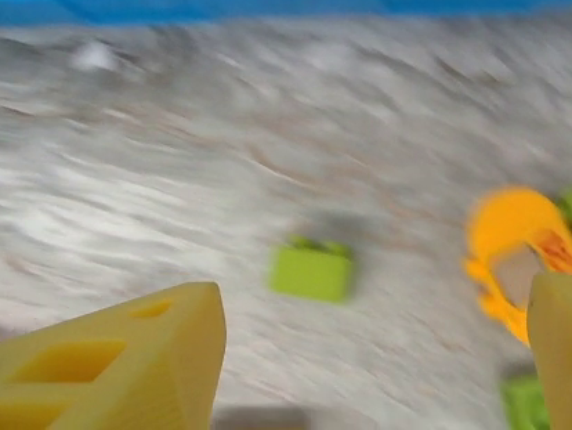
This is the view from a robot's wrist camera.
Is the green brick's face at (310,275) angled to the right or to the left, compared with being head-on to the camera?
left
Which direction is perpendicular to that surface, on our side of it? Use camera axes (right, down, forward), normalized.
(-0.28, -0.10, -0.96)
